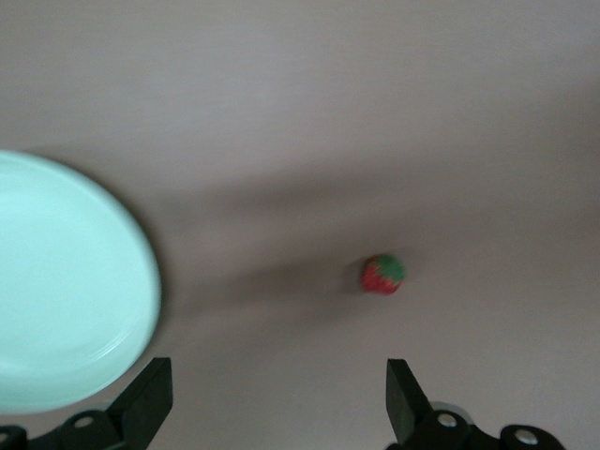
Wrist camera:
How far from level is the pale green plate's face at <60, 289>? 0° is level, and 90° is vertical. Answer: 2°
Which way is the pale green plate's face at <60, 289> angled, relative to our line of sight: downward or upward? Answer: down
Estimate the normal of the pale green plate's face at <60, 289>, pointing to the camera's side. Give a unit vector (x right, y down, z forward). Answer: [0.08, 0.22, -0.97]
